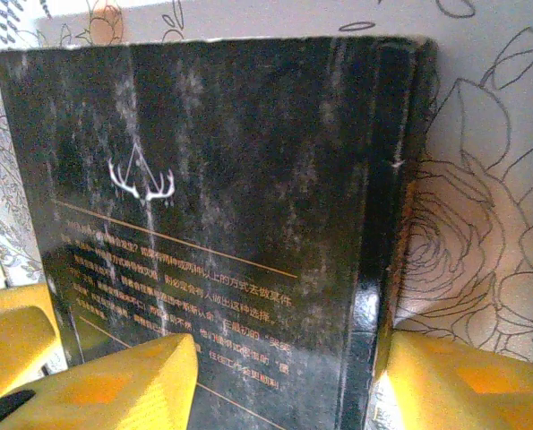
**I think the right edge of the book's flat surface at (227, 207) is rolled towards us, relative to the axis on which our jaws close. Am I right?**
Yes

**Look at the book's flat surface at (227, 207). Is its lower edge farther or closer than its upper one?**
Farther

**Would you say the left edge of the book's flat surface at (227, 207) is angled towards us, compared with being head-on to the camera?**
No

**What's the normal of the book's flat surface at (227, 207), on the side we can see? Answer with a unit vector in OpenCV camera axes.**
(-0.54, 0.29, -0.79)

